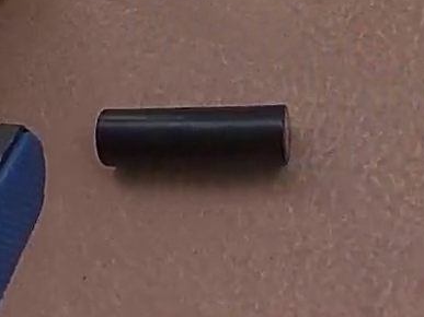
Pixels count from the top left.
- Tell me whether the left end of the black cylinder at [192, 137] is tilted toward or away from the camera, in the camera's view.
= Away
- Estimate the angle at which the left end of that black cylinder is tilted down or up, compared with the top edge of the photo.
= 3 degrees down
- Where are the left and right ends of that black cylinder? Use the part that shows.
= [95, 140] and [288, 131]
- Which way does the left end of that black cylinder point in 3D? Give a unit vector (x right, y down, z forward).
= [-0.98, 0.05, 0.21]
